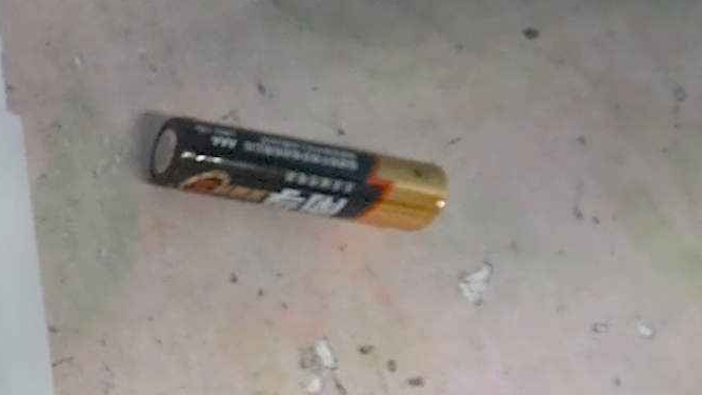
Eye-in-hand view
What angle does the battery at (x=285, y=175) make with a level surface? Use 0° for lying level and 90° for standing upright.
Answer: 2 degrees
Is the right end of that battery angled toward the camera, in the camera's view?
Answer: no
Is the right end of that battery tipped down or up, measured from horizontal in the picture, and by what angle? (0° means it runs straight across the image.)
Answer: down by 11 degrees
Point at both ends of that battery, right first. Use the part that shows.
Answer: (x=443, y=207) and (x=151, y=147)
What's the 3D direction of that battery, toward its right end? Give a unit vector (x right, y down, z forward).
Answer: [0.82, 0.22, 0.54]
